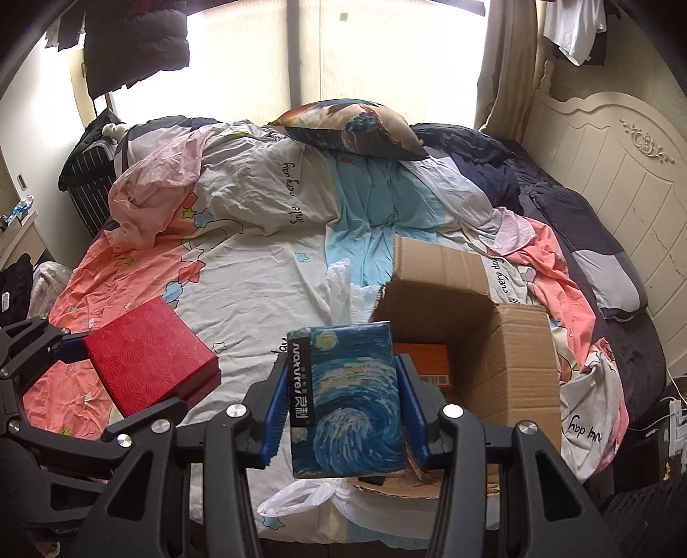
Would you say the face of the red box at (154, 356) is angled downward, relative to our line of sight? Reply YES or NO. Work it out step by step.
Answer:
Normal (right, down, forward): [0.33, -0.77, -0.55]
Result: NO
